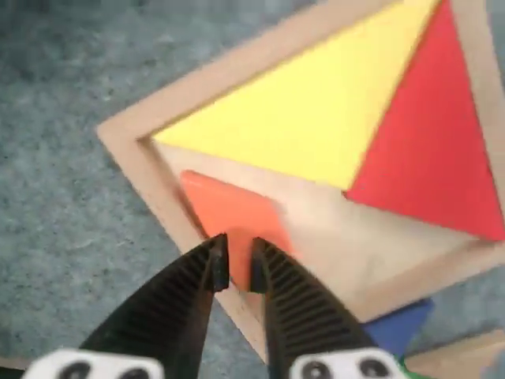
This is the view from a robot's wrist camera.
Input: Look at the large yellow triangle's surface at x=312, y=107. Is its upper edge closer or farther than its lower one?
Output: closer
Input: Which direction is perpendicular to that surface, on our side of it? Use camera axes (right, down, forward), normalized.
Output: (0.06, 0.39, -0.92)
